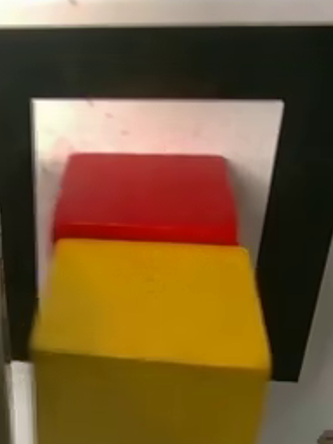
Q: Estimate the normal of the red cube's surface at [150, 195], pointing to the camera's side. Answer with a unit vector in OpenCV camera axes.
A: (0.06, -0.88, -0.48)
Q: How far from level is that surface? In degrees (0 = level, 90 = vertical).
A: 90 deg
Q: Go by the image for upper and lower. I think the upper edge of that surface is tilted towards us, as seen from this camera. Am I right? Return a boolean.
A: false
